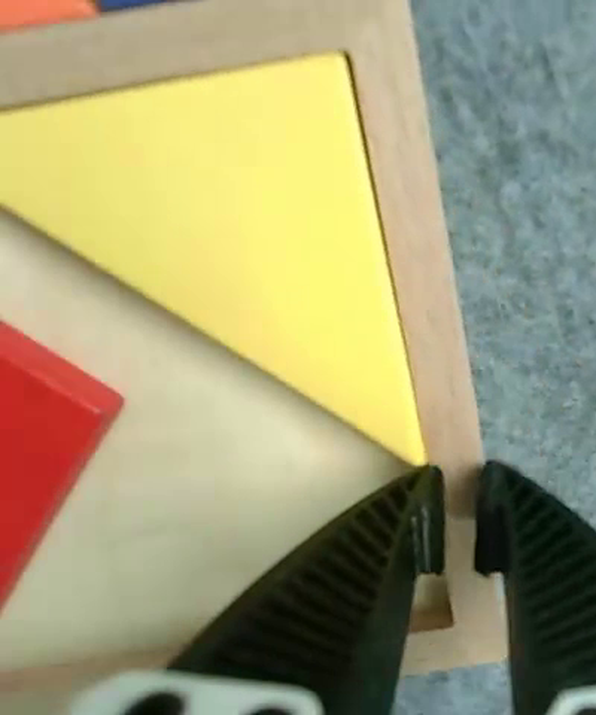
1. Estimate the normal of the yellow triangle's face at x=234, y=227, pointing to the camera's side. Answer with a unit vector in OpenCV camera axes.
x=-0.19, y=0.30, z=-0.93
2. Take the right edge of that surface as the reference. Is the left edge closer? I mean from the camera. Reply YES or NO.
NO
